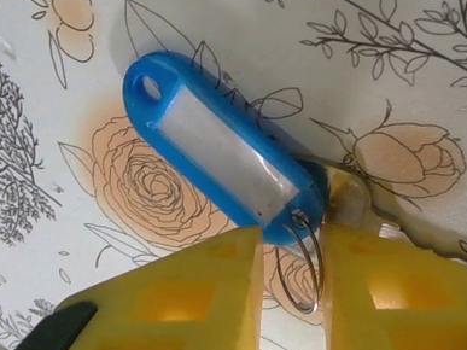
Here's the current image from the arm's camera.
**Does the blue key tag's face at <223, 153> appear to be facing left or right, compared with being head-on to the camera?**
Left.

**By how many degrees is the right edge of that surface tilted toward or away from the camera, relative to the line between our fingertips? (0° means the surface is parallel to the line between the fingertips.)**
20 deg toward.

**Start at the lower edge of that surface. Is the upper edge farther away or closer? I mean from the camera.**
Closer.

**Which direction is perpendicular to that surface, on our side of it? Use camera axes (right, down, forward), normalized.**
x=-0.43, y=0.52, z=-0.74

